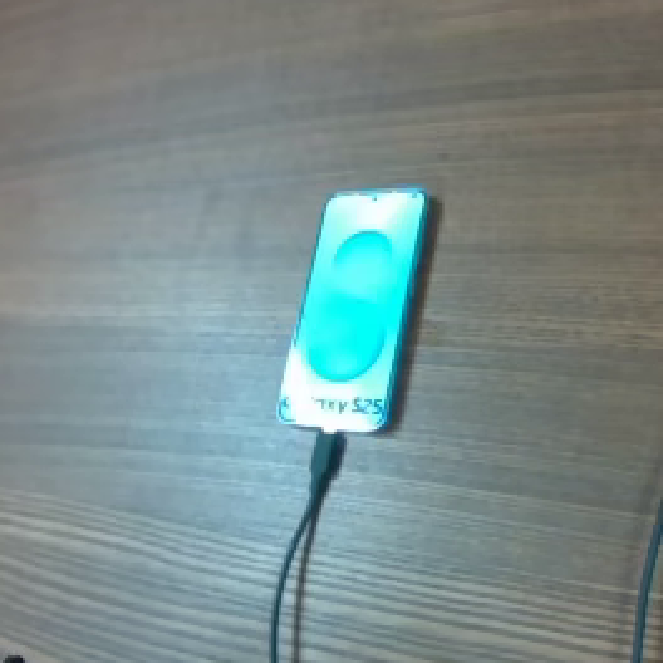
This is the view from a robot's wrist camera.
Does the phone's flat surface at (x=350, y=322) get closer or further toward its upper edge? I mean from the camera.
further
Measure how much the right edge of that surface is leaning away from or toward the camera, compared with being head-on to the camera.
31° toward
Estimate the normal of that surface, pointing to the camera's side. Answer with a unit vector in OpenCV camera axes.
x=-0.49, y=-0.37, z=-0.79
